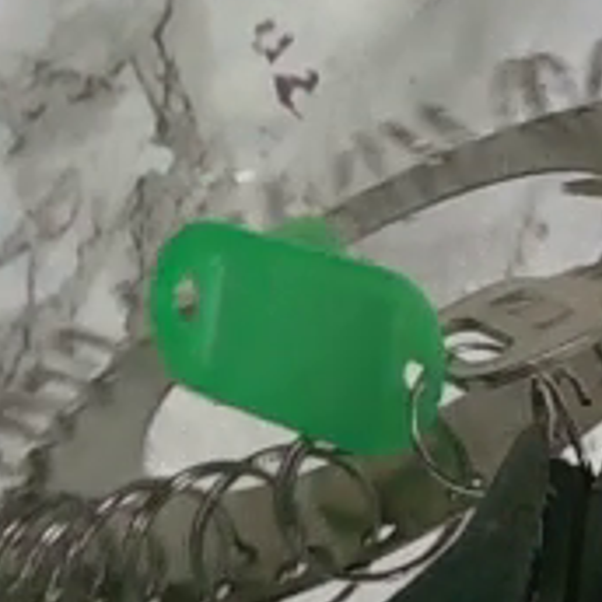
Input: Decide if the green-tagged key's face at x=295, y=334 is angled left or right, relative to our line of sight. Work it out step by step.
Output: Normal (right, down, forward): (-0.67, 0.01, -0.74)
Result: Left.
